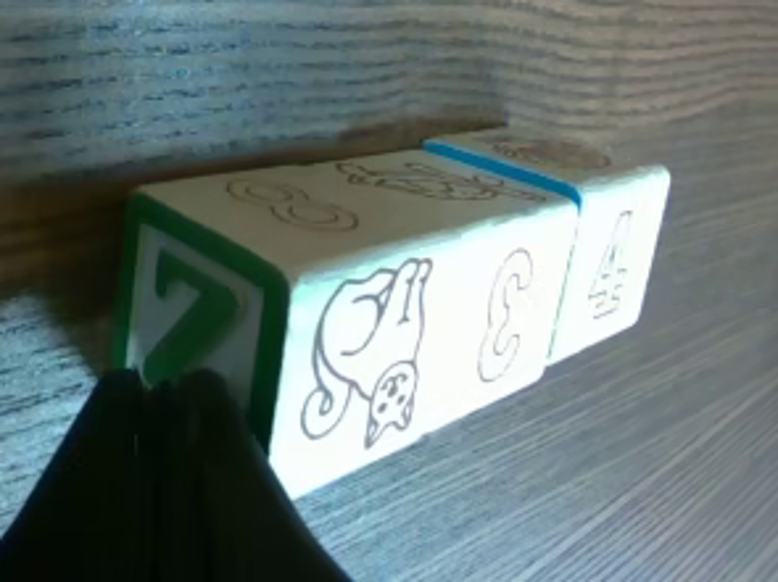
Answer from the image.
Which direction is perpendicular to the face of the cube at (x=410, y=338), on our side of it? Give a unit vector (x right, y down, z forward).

x=0.77, y=0.32, z=-0.55

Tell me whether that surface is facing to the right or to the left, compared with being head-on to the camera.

Right.

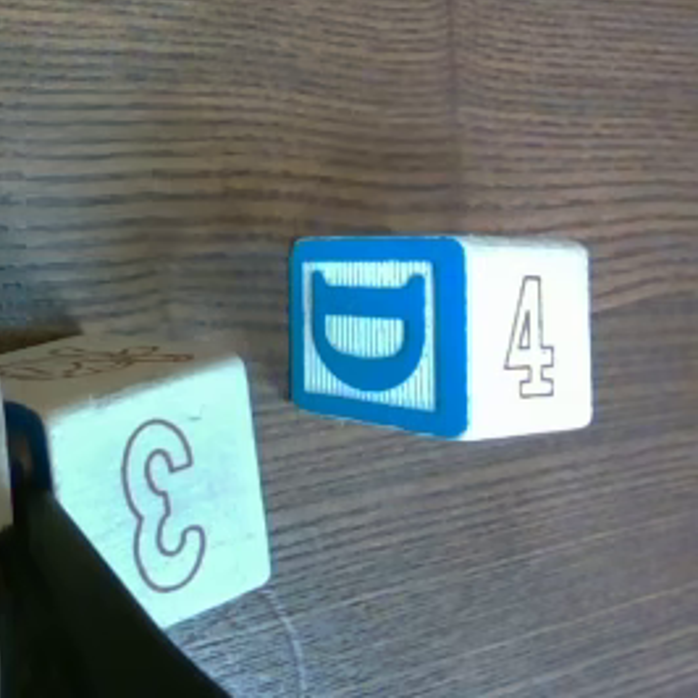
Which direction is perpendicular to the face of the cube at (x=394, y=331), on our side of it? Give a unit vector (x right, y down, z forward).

x=-0.62, y=0.06, z=-0.79

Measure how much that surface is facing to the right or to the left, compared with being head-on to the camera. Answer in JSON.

{"direction": "left", "degrees": 36}

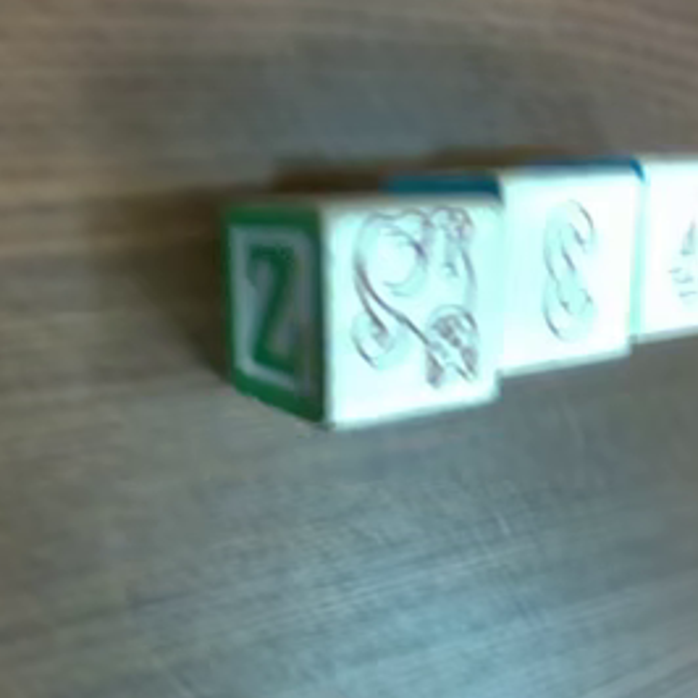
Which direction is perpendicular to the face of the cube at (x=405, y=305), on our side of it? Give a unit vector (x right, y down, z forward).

x=0.54, y=0.15, z=-0.83

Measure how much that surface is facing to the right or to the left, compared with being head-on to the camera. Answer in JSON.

{"direction": "right", "degrees": 37}

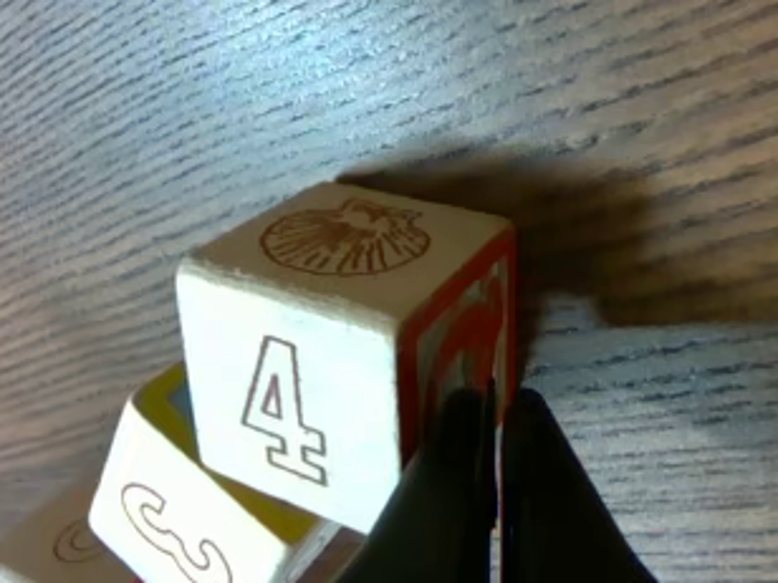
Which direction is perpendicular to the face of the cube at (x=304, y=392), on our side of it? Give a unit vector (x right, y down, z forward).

x=-0.52, y=0.42, z=-0.74

